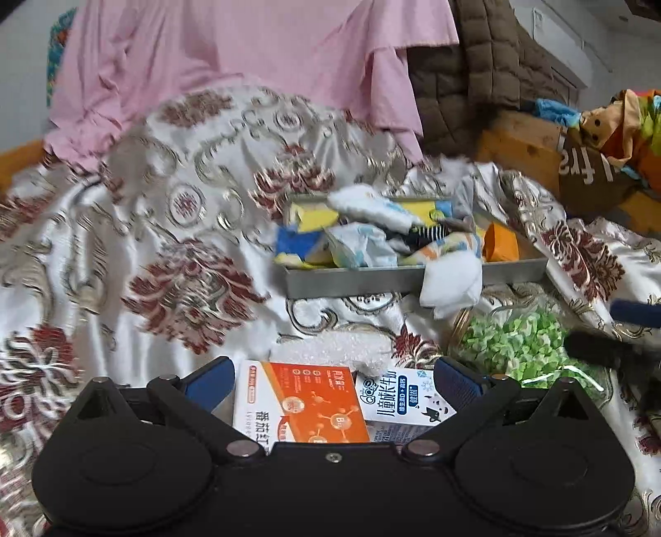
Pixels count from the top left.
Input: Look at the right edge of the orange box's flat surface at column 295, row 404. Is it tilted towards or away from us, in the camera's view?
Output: away from us
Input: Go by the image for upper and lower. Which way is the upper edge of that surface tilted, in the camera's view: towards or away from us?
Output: away from us
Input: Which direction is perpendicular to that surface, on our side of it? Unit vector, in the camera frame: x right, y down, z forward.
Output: x=0.21, y=-0.89, z=-0.41
